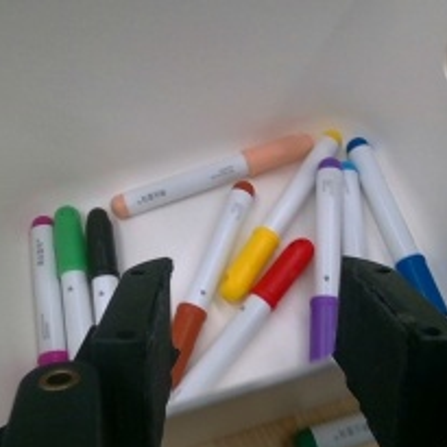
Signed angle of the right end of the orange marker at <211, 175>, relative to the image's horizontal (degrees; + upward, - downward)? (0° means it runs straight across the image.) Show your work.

Ends: right <313, 141>; left <112, 210>
Result: 19

